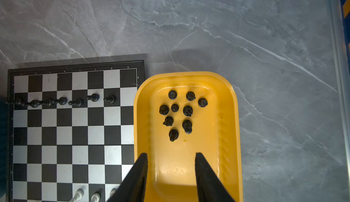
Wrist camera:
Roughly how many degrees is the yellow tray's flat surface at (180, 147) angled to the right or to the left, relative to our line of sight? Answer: to the left by 1 deg
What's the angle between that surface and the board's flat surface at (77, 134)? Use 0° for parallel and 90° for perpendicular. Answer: 1 deg
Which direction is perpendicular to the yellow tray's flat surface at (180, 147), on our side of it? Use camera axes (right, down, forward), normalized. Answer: (-0.05, 0.05, -1.00)
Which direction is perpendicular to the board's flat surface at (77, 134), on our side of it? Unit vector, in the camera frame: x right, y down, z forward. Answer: (-0.06, 0.05, -1.00)
